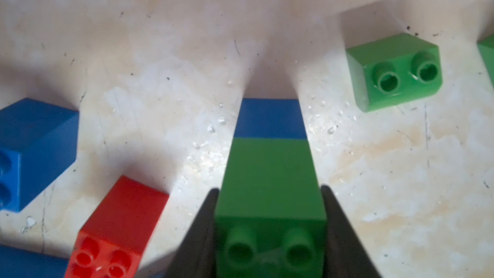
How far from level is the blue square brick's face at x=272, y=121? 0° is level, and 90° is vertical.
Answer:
90°.
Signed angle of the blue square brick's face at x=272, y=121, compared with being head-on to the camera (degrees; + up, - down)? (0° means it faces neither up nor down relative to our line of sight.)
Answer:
63
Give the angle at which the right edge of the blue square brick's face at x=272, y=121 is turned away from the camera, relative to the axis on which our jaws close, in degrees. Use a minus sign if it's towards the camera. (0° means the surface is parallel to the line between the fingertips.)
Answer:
1
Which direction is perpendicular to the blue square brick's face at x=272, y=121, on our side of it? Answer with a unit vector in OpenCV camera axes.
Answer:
[0.01, -0.86, -0.51]
